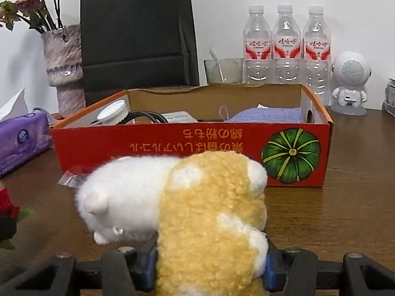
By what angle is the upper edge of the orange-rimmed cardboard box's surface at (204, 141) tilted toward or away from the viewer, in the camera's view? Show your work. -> Normal (right, down, forward): (-0.22, 0.43, -0.88)
Result: Toward the viewer by 24 deg
